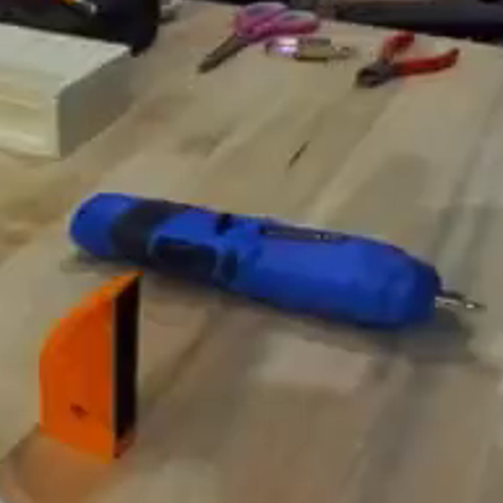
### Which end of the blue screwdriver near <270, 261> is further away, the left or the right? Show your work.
Ends: left <73, 214>; right <479, 312>
Axis, right to left (right, down, forward): (-0.93, -0.23, 0.29)
Result: Left

